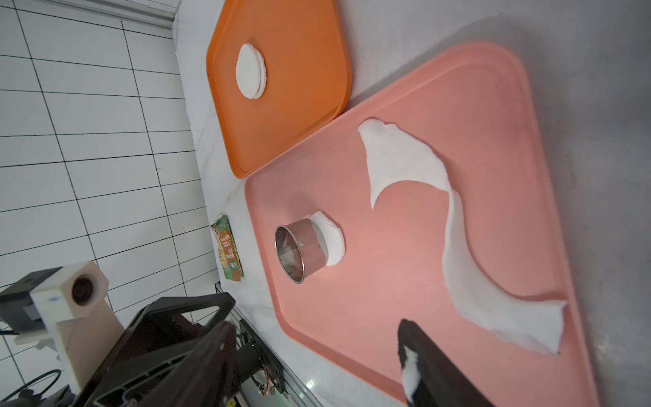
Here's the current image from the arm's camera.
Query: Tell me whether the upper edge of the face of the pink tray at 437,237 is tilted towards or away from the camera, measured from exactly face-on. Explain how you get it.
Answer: Normal (right, down, forward): (-0.73, 0.21, -0.65)
Result: towards
